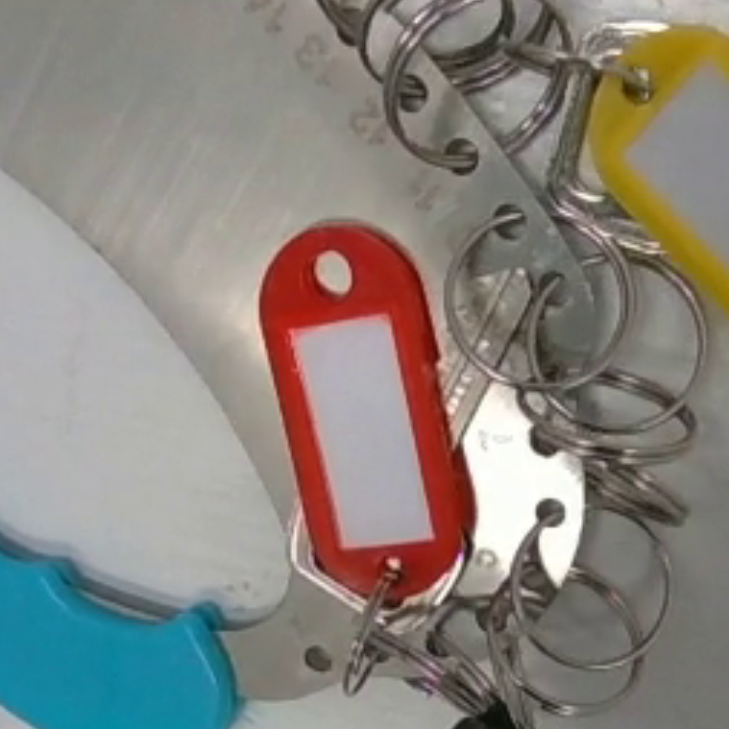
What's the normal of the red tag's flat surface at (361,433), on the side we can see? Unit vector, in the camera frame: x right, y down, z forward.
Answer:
[-0.35, 0.18, -0.92]
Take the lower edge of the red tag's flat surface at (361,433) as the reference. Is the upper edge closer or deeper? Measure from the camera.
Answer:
Closer.
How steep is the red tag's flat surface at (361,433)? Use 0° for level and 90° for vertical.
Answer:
0 degrees.
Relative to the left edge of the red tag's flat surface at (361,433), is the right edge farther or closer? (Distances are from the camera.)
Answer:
Closer.
